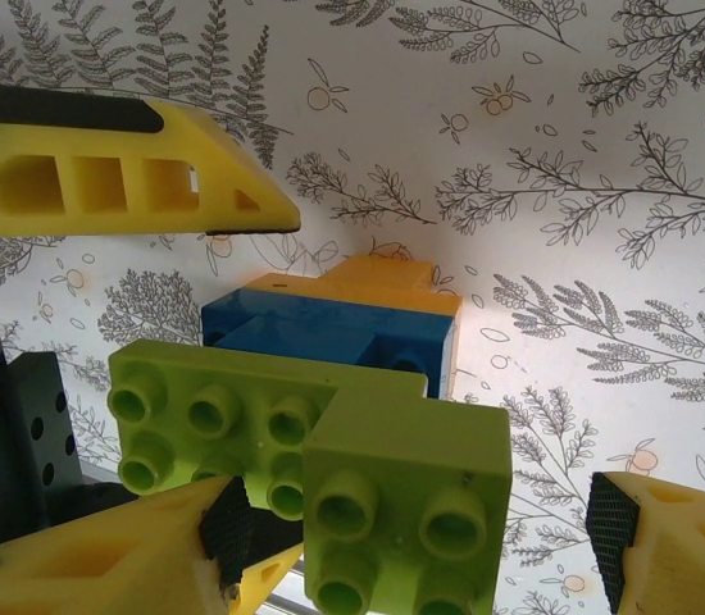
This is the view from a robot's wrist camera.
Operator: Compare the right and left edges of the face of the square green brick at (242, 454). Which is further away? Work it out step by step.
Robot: Normal (right, down, forward): (-0.23, 0.27, -0.93)
Result: left
